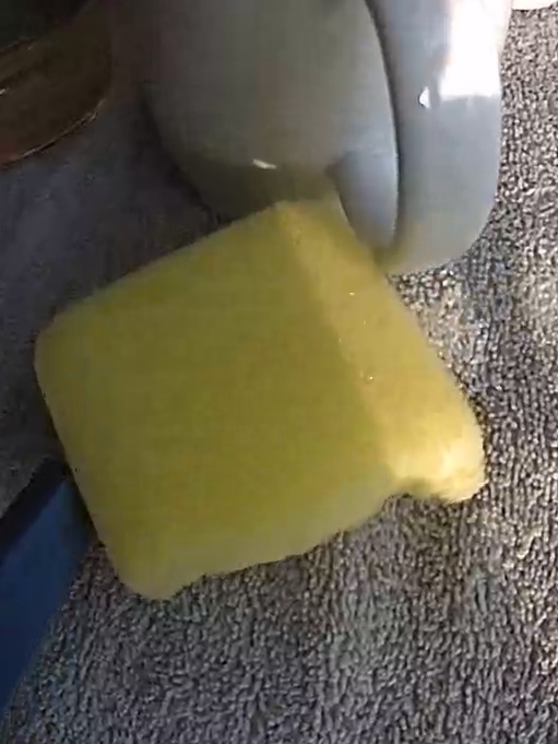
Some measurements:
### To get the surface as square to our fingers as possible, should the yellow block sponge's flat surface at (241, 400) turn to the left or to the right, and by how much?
Turn it to the right by 4°.

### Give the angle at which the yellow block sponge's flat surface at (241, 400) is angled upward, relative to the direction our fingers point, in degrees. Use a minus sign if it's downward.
42

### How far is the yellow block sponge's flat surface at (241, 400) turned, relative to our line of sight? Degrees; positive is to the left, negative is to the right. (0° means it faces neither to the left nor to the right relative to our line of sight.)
11

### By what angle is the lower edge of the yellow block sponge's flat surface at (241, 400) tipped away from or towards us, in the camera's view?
Towards us by 18°.

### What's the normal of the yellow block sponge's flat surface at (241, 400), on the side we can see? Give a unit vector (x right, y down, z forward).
x=-0.13, y=-0.34, z=-0.93

